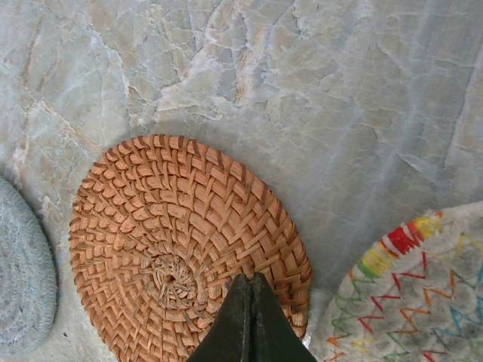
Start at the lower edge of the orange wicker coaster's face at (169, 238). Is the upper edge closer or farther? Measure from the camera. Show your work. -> Normal (right, down, forward): x=-0.41, y=0.14, z=-0.90
Result: Closer.
